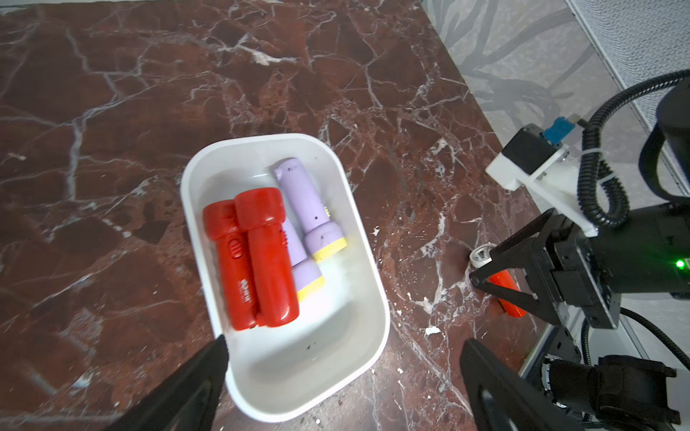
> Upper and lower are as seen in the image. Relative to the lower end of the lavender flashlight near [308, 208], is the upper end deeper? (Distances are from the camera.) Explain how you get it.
Ends: upper [284, 161]; lower [332, 254]
Axis, lower to upper (right, down, forward): [-0.49, -0.85, 0.17]
Result: yes
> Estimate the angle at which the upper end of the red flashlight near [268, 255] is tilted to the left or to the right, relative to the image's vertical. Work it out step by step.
Ends: upper [255, 189]; lower [282, 325]
Result: left by 11°
